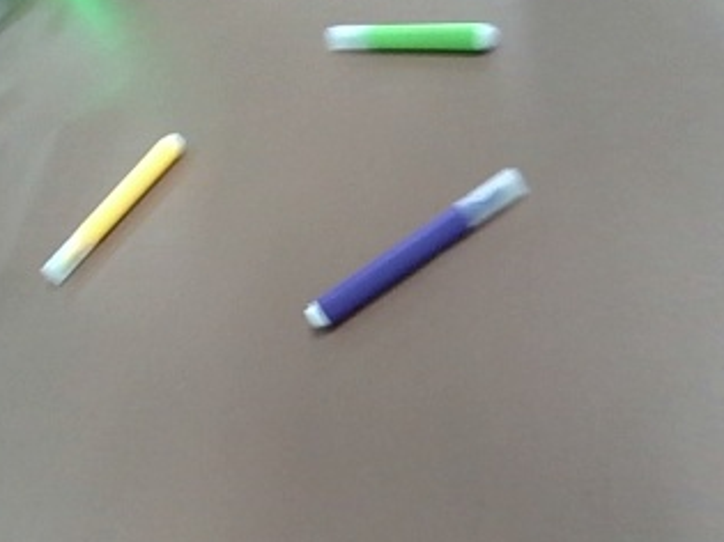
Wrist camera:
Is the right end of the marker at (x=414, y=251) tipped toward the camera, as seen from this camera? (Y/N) N
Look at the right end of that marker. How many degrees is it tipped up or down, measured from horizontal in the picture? 35° up.
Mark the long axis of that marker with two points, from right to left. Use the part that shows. (x=522, y=176) and (x=309, y=324)
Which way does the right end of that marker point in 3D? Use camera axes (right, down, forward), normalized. (0.82, -0.57, 0.09)
